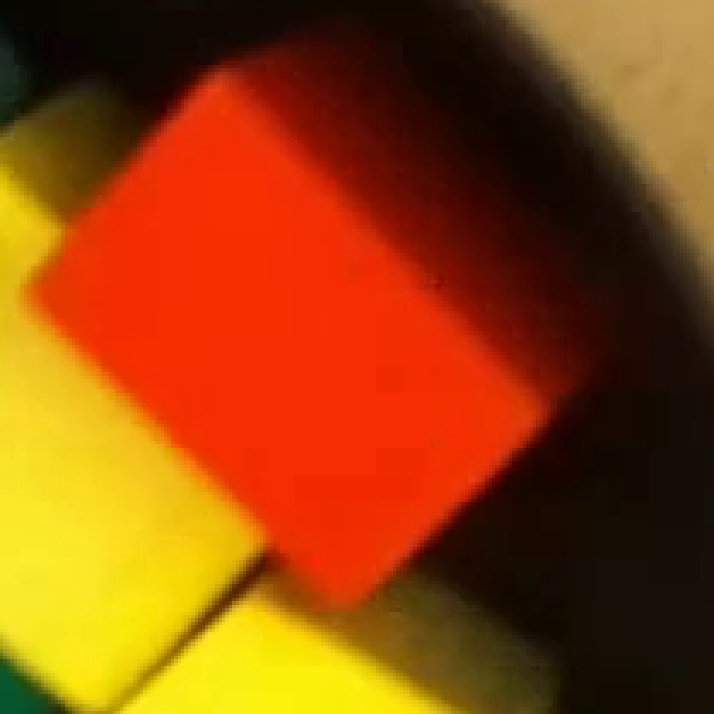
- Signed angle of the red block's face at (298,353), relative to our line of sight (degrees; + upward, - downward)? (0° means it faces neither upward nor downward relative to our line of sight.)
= -14
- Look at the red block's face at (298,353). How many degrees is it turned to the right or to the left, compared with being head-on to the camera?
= 19° left
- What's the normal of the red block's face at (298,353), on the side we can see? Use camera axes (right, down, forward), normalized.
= (-0.29, 0.23, -0.93)
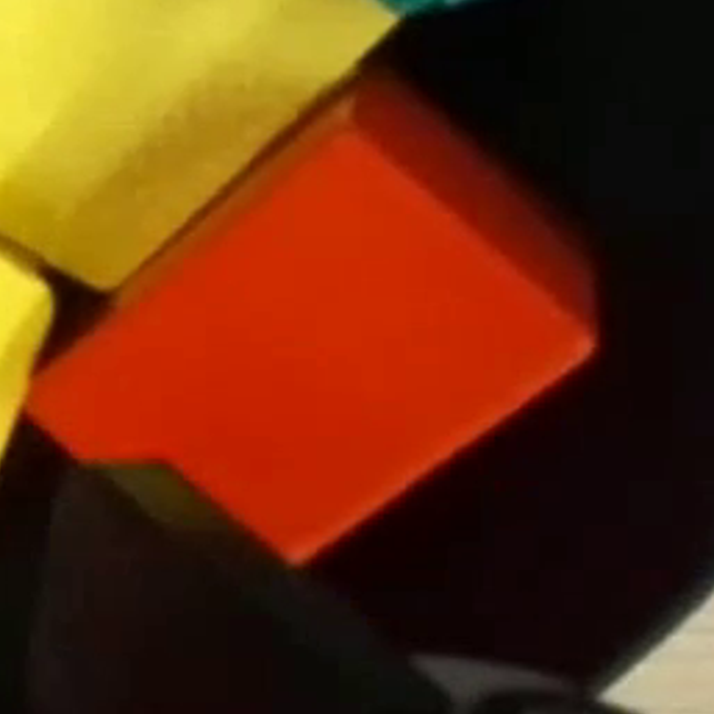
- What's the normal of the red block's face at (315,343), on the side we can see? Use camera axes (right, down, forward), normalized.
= (0.02, 0.31, -0.95)
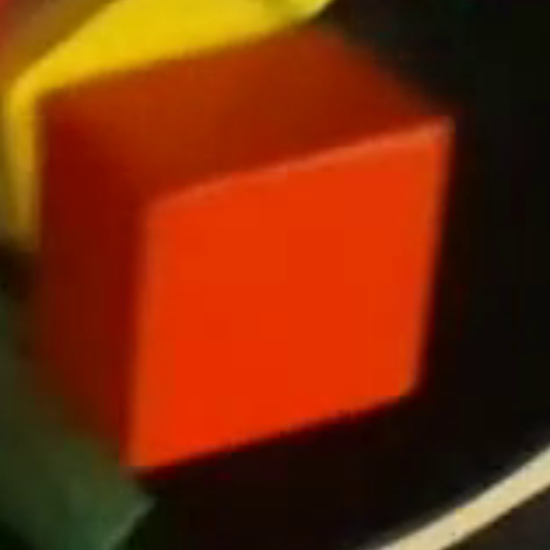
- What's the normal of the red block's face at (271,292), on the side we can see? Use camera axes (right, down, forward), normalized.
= (0.45, 0.45, -0.77)
